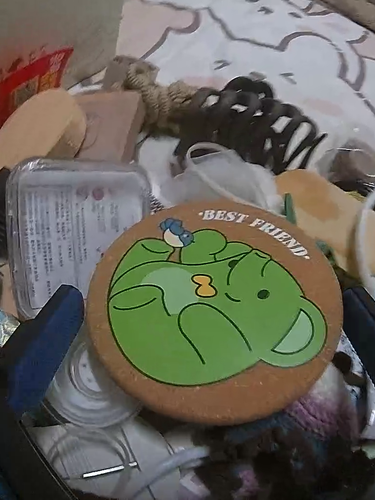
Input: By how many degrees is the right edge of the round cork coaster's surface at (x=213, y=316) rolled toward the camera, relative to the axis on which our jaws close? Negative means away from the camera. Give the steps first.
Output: Normal (right, down, forward): (-0.10, -0.55, -0.83)
Line between the fingertips: (1.00, 0.01, -0.08)
Result: 2
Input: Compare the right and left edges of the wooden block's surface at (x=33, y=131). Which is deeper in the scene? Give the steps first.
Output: Normal (right, down, forward): (-0.21, -0.32, -0.92)
Result: The left edge.
